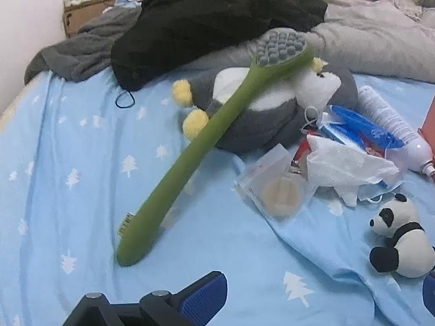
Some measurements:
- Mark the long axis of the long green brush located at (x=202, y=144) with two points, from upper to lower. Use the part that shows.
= (x=302, y=37) and (x=119, y=264)
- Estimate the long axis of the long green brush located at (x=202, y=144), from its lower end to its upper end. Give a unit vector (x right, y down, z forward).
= x=0.57, y=-0.75, z=0.33
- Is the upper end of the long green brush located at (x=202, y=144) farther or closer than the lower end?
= Farther
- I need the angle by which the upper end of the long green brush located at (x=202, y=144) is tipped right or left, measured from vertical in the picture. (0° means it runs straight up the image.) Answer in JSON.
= {"direction": "right", "degrees": 39}
